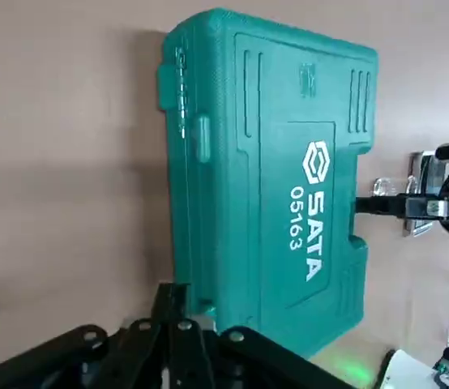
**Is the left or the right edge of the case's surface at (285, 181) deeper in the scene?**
Right.

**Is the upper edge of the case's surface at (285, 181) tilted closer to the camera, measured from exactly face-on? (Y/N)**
Y

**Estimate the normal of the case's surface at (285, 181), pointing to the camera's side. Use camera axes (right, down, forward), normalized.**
(0.64, 0.12, -0.75)

